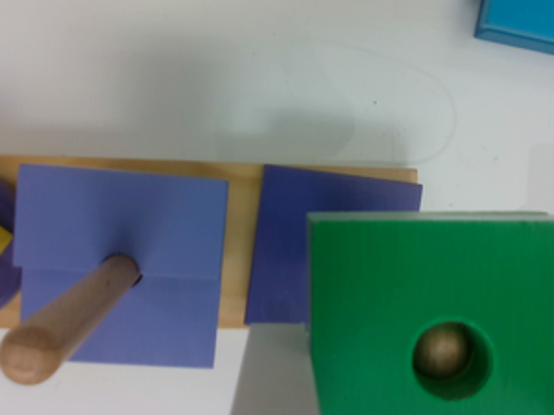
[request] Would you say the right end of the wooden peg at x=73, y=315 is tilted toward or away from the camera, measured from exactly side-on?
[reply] Away
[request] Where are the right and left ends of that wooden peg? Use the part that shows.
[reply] x=132, y=259 and x=8, y=377
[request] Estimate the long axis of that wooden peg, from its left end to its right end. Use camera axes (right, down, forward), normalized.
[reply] [-0.04, -0.11, 0.99]
